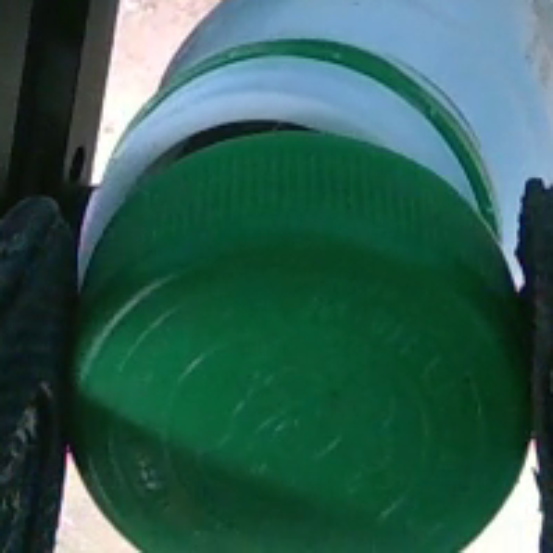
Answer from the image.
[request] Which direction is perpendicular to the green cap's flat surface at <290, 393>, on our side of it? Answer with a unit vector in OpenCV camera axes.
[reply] [-0.03, 0.47, -0.88]
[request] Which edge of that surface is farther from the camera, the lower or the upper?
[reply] the lower edge
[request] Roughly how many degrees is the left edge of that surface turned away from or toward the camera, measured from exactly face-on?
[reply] 1 degree away from the camera
